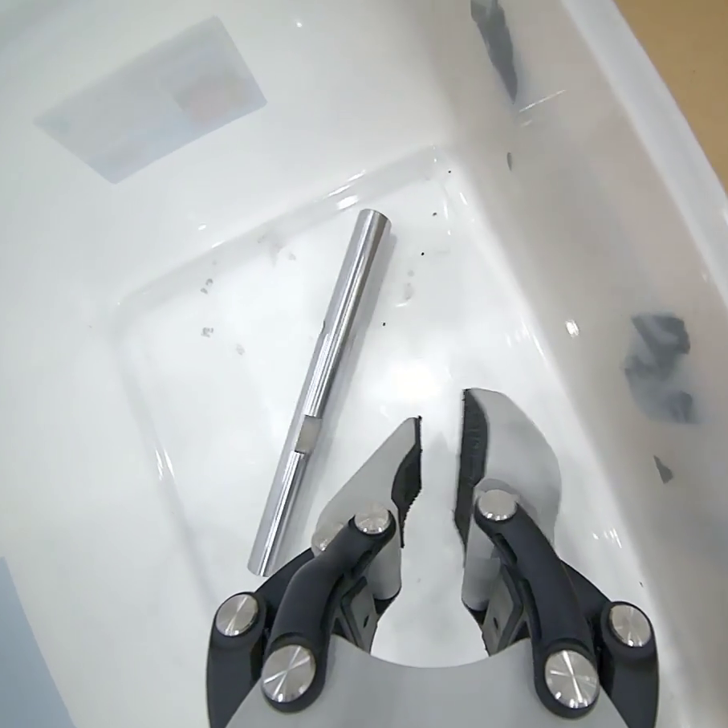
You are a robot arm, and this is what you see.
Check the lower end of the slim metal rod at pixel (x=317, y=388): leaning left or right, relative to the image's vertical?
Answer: Left
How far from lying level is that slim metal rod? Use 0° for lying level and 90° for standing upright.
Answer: 1 deg
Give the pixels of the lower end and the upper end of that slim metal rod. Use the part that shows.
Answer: (x=258, y=575) and (x=374, y=210)
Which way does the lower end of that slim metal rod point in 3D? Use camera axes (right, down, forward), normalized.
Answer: (-0.30, 0.95, -0.08)
